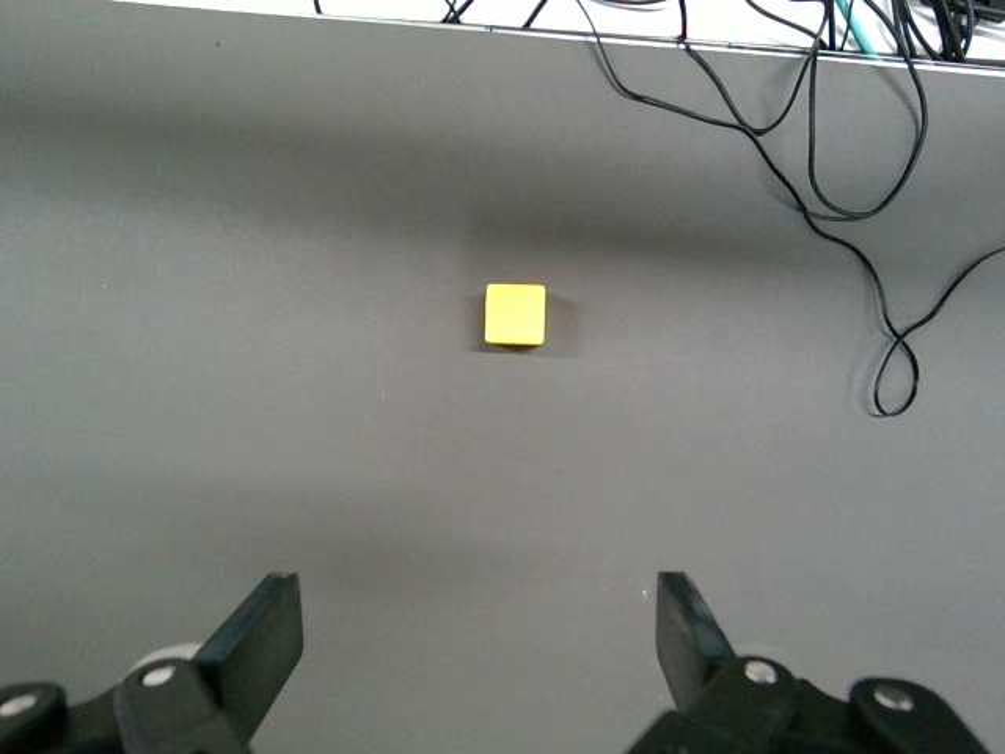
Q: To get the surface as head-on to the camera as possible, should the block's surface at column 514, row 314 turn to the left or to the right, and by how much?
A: Turn it 1° right
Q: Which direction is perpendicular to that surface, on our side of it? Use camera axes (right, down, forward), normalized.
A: (-0.03, 0.01, -1.00)
